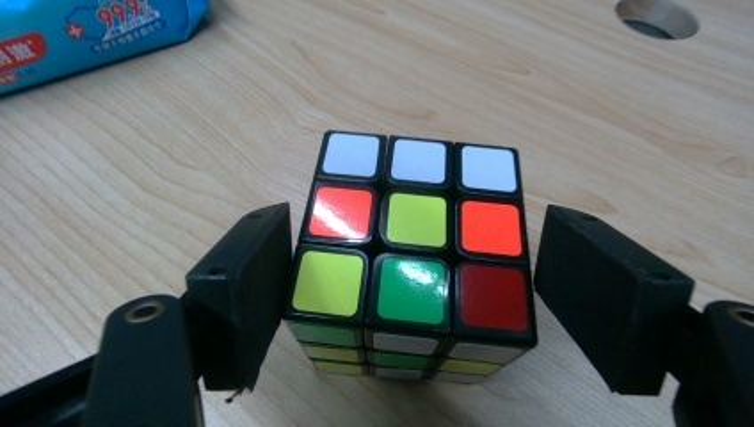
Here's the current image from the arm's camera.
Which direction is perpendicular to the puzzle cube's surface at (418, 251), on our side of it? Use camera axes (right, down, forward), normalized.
(-0.04, -0.55, -0.83)
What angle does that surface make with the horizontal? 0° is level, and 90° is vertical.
4 degrees
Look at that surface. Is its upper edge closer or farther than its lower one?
farther
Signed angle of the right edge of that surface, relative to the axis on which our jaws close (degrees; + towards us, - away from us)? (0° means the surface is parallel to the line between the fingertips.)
3
